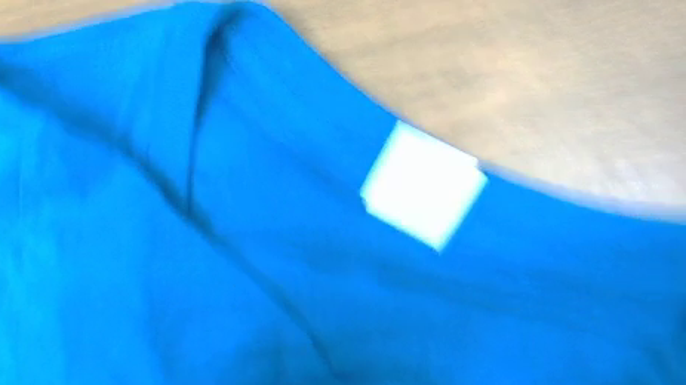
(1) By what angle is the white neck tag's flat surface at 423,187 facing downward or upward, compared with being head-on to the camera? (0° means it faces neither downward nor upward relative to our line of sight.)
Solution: 3° up.
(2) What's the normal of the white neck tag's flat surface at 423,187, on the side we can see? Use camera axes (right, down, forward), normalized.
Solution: [-0.10, -0.04, -0.99]
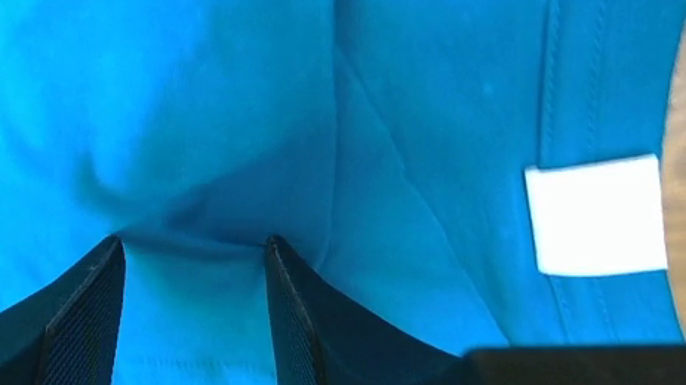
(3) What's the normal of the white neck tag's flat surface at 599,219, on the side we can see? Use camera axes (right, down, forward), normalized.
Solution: [-0.10, 0.40, -0.91]
